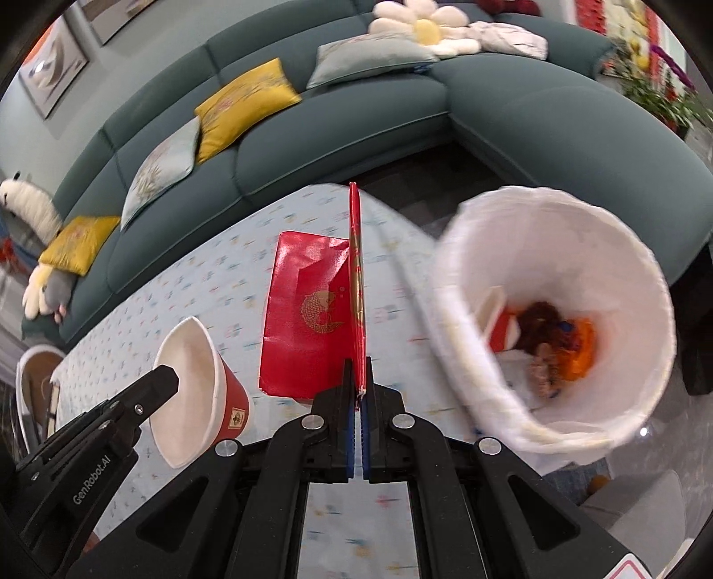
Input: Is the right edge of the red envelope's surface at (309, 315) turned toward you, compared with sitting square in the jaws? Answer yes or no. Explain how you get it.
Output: Normal (right, down, forward): (0.15, -0.39, -0.91)
Line between the fingertips: (1.00, 0.00, 0.00)
Result: no
